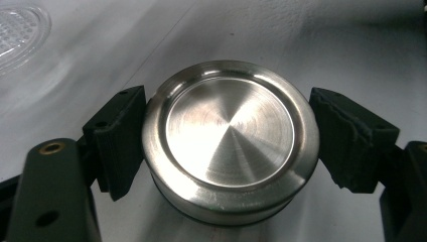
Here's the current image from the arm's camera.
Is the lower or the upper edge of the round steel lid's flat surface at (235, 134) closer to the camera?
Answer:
the lower edge
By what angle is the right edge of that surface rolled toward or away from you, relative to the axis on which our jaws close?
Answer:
away from me by 1 degree
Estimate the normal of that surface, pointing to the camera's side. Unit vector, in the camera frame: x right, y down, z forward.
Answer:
(0.02, -0.51, -0.86)
